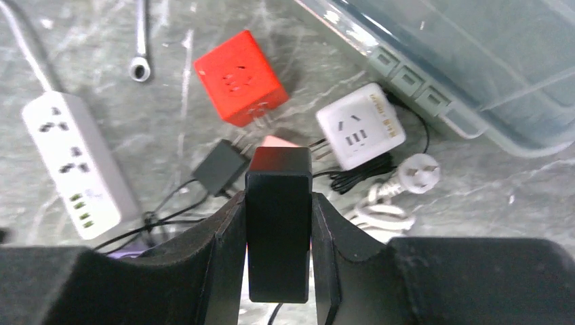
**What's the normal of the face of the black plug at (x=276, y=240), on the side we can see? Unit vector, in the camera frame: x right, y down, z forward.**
[-0.09, 0.25, -0.96]

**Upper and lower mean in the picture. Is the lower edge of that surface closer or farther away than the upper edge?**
Farther away

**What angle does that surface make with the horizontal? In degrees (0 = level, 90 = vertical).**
15°

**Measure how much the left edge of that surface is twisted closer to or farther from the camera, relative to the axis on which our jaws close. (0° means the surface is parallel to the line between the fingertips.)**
Farther from the camera by 4°

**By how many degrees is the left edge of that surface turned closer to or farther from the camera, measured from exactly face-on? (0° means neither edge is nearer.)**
Farther from the camera by 8°

